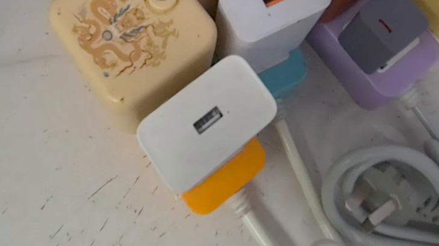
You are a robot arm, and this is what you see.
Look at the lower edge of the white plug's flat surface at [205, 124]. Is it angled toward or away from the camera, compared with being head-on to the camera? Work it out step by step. Normal (right, down, forward): (0.08, -0.21, -0.97)
Result: Toward.
